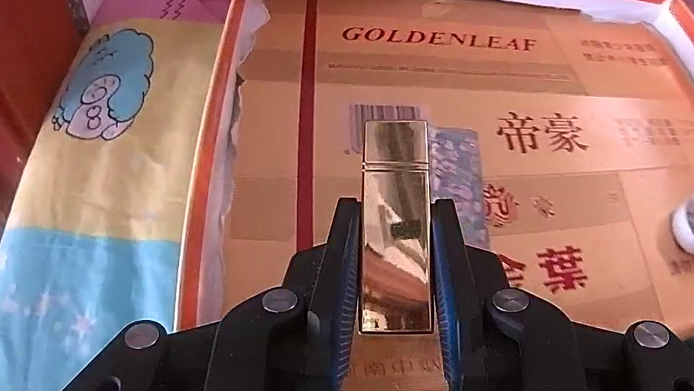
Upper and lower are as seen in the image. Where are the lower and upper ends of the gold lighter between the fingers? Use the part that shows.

(397, 334) and (394, 120)

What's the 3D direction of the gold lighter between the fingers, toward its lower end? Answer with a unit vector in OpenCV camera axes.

(-0.03, 0.94, -0.33)

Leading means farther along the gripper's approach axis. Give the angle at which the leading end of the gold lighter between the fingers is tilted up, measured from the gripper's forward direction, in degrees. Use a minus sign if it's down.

43

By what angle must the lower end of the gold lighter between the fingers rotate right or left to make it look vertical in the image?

Turn it left by 1 degree

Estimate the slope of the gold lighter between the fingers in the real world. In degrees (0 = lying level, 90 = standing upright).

11 degrees

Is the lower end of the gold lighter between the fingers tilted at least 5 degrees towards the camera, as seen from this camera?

Yes

